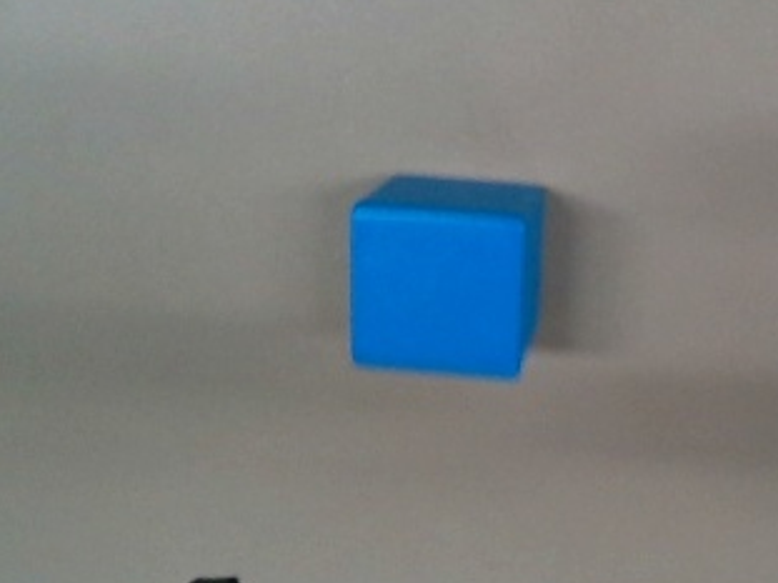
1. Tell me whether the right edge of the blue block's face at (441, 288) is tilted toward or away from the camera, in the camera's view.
Toward.
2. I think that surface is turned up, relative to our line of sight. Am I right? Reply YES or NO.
NO
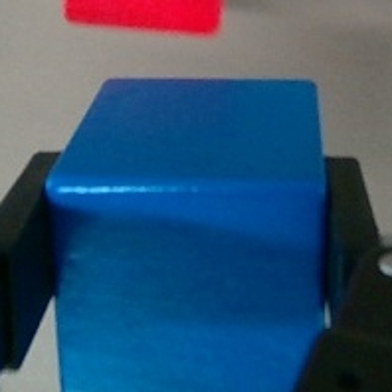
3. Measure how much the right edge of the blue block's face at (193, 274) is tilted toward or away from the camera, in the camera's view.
4 degrees toward.
